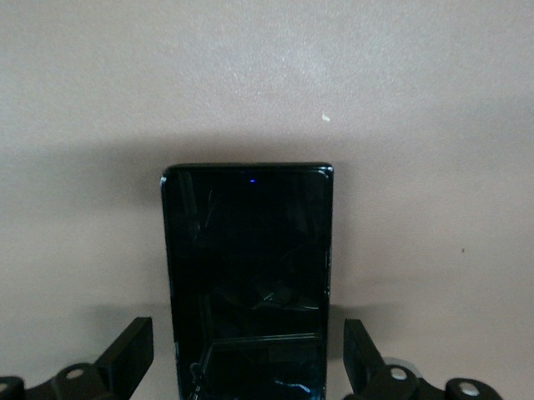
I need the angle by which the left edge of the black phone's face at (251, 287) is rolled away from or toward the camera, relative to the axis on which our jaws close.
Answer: 5 degrees toward the camera.
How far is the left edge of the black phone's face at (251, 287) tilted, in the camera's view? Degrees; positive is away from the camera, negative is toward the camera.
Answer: -2
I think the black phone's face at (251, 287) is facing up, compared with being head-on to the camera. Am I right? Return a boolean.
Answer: False
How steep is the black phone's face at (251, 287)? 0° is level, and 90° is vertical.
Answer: 2 degrees.
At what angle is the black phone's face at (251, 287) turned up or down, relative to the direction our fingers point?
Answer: 8 degrees down.
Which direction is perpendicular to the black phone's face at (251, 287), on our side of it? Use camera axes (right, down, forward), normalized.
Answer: x=0.07, y=0.21, z=-0.98
